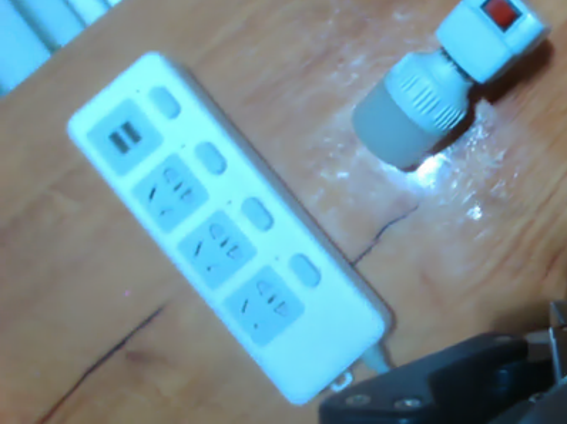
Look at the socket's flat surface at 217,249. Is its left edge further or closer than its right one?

Further

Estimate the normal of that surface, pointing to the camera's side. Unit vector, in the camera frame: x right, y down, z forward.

[-0.29, 0.01, -0.96]

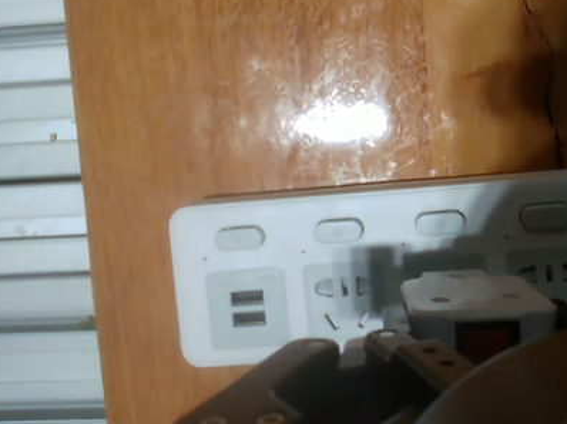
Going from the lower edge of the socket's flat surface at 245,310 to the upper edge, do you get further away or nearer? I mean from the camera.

Nearer

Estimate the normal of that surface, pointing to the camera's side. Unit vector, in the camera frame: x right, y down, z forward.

[-0.20, 0.15, -0.97]

